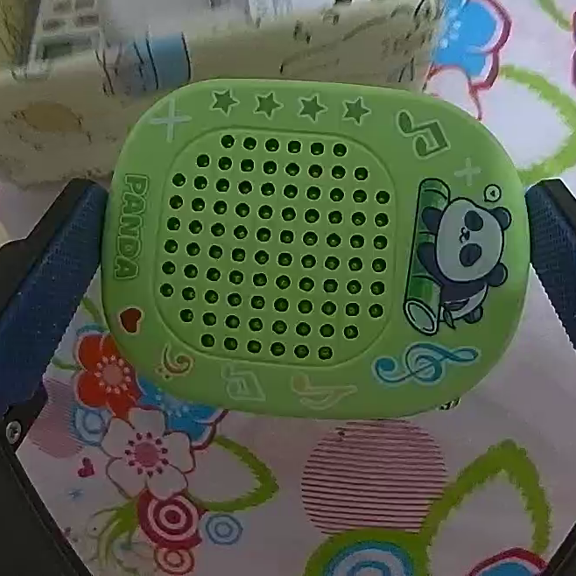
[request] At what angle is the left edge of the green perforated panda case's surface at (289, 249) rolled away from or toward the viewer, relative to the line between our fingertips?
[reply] 0°
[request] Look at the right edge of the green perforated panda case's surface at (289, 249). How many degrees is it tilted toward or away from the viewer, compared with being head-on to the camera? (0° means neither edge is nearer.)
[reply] 3° toward the viewer
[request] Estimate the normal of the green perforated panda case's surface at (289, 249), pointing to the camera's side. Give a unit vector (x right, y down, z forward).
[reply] x=-0.05, y=0.04, z=-1.00
